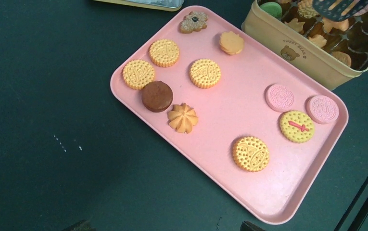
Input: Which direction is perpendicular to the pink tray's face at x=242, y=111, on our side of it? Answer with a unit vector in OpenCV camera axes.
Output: [0.11, -0.32, -0.94]
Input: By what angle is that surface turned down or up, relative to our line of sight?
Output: Up by 21°.
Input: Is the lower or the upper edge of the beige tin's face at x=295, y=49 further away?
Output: The lower edge.
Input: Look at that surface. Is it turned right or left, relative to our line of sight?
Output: Left.
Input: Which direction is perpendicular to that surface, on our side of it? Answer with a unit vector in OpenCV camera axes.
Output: [-0.64, 0.69, -0.35]
